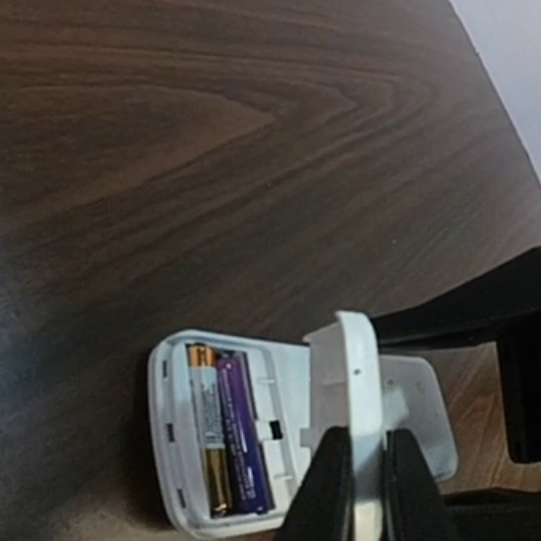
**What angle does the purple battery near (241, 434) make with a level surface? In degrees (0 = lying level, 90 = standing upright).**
2 deg

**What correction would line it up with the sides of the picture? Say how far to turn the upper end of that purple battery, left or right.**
turn it 10 deg right

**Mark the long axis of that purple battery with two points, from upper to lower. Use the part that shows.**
(228, 355) and (256, 513)

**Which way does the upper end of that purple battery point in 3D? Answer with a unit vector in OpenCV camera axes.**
[-0.14, -0.93, 0.34]

